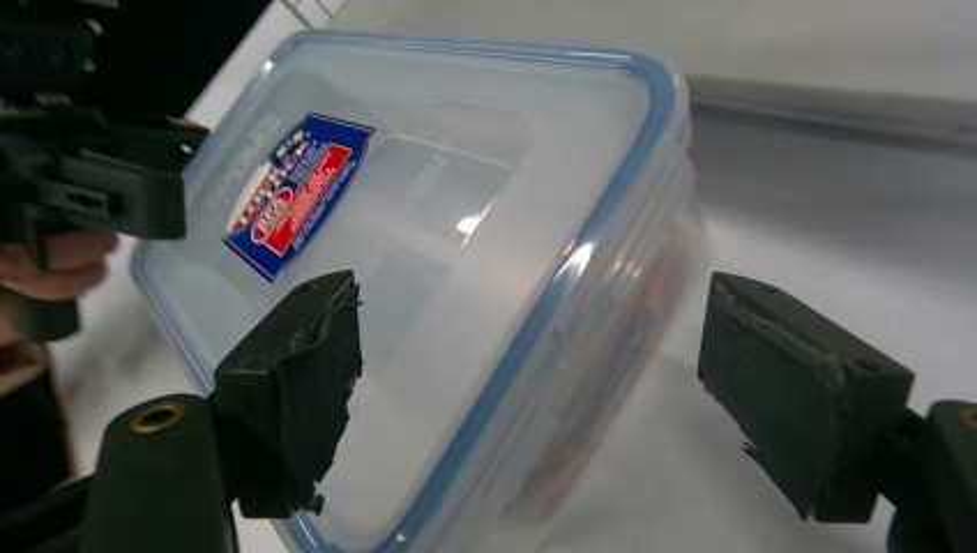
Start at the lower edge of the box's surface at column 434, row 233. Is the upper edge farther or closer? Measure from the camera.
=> Farther
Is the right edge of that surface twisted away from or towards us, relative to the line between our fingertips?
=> Towards us
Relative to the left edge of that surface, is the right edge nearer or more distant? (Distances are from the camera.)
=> Nearer
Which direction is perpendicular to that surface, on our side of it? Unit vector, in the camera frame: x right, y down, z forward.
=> (-0.49, -0.40, -0.78)
